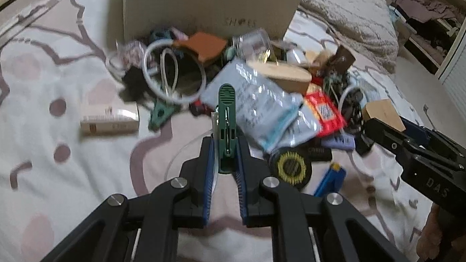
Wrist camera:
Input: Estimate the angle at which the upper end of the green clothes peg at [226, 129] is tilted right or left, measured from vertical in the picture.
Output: 1° left
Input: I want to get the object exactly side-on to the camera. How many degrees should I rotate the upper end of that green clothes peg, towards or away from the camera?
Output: turn it 19° towards the camera
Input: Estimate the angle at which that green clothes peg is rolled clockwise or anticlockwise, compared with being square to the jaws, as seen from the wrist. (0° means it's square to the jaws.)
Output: 1° anticlockwise
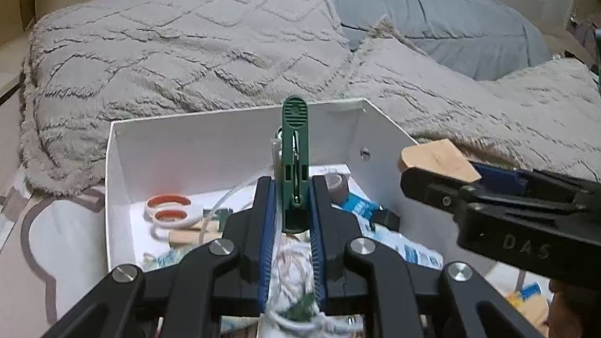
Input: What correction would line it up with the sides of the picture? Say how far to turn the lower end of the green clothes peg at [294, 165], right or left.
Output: turn it 1° right
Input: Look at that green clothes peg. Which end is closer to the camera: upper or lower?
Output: the lower end
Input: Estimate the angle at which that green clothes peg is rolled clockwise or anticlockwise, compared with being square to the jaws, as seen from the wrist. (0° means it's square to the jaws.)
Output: 1° clockwise
